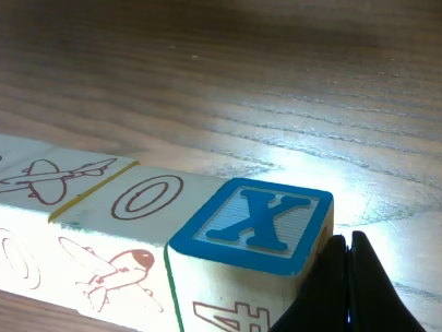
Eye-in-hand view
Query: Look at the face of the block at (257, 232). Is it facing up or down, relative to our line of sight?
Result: Up.
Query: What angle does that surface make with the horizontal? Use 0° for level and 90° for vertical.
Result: 74 degrees.
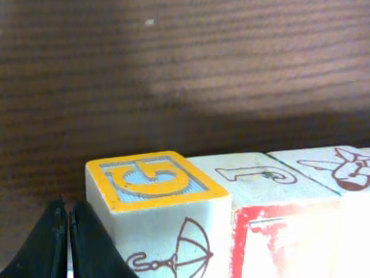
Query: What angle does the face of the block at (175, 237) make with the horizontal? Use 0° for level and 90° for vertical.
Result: 10 degrees.
